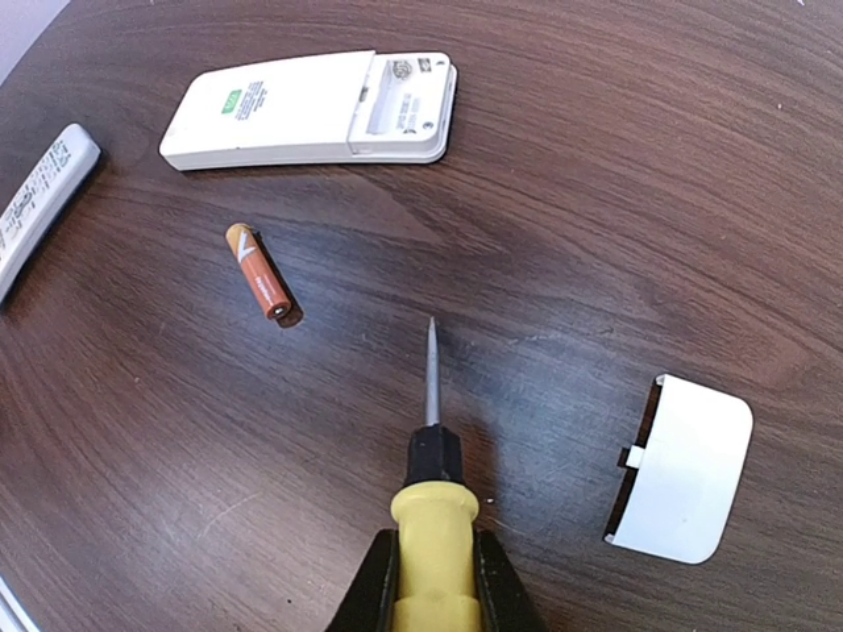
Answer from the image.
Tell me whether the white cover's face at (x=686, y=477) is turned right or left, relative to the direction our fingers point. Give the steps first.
Normal (right, down, forward): x=-0.17, y=-0.28, z=-0.95
Fingers: x=0.02, y=-0.41, z=0.91
Result: left
